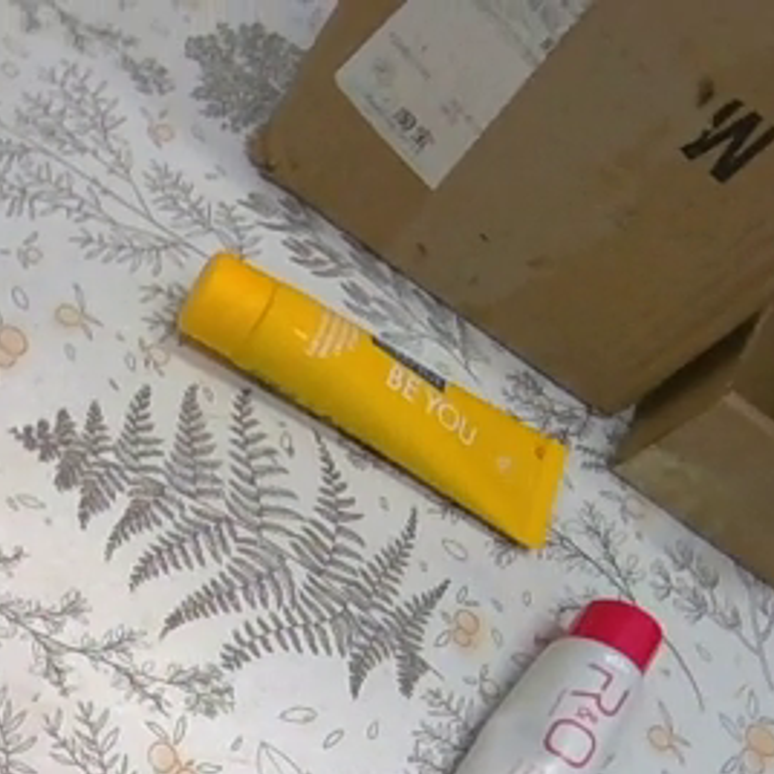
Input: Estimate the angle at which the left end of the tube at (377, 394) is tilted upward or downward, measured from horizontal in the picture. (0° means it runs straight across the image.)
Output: upward by 32 degrees
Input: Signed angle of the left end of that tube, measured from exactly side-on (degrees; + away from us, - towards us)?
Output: -21
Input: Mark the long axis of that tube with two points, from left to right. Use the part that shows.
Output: (196, 282) and (568, 512)
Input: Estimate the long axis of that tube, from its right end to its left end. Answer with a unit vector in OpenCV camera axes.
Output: [-0.78, -0.52, -0.36]
